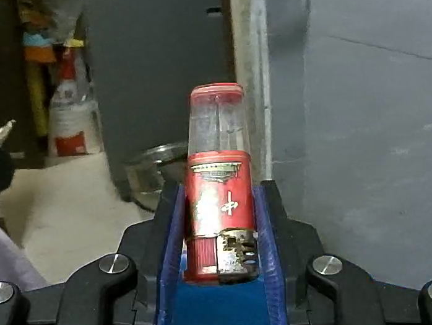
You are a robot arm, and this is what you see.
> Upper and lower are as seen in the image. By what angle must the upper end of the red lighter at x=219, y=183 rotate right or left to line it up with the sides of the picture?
turn it 1° right
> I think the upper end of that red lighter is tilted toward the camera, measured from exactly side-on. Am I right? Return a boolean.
false
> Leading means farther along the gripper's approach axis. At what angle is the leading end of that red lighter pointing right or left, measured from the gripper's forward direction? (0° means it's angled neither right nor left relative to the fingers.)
0°
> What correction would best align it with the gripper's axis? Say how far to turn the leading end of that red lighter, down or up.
turn it 28° down
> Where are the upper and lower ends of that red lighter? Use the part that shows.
x=217, y=82 and x=220, y=283
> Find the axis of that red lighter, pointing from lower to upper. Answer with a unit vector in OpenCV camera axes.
x=-0.01, y=-0.80, z=0.59
